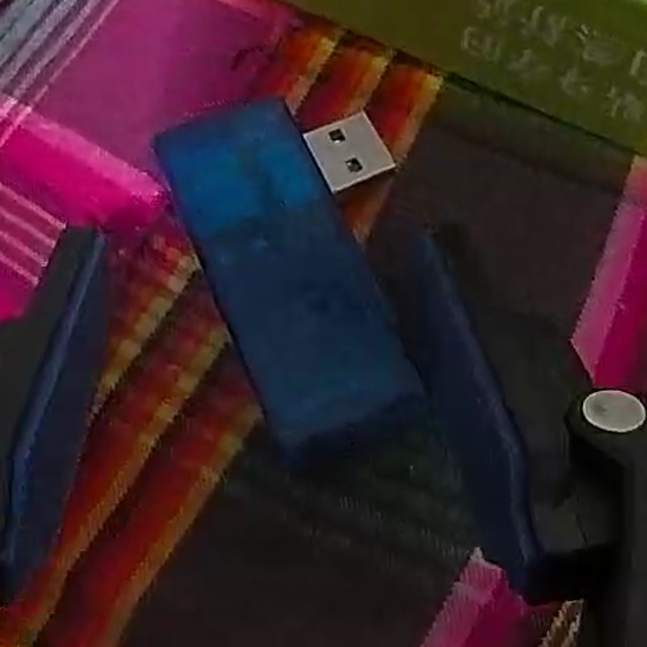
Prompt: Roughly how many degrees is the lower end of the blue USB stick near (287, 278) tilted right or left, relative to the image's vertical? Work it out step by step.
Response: Ends: lower (354, 445); upper (221, 109)
Result: Right by 21°

